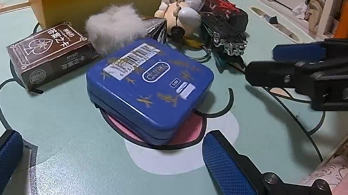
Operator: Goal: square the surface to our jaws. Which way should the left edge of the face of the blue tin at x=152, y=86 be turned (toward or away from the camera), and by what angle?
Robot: turn it 1° toward the camera
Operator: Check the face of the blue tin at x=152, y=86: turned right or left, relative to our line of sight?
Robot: right
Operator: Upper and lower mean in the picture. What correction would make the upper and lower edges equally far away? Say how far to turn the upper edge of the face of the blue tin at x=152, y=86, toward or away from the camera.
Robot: turn it 42° toward the camera
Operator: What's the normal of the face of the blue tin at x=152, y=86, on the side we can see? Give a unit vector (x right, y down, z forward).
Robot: (0.22, -0.63, -0.75)
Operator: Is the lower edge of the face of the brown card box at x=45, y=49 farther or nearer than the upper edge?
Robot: nearer
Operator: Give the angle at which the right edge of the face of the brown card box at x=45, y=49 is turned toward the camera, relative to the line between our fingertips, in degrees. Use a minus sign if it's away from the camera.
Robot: 1
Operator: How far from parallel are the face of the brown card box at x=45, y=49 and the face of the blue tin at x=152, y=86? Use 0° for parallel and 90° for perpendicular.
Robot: 2°
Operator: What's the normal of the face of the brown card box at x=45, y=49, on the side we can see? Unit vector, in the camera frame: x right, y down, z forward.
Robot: (0.21, -0.61, -0.76)
